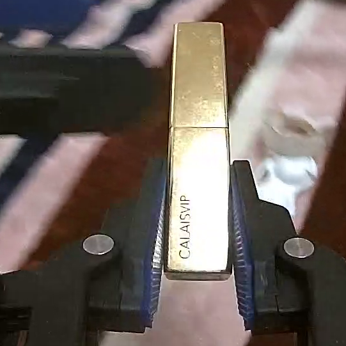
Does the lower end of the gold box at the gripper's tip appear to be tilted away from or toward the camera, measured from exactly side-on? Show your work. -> Ends: lower (202,280); upper (193,23)
Axis, upper to lower (right, down, forward): [0.00, 0.94, -0.35]
Result: Toward the camera.
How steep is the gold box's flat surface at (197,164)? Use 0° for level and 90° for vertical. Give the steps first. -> Normal (right, down, forward): [-0.04, -0.35, -0.94]
Up: [-0.14, -0.46, -0.88]
Result: 9°.
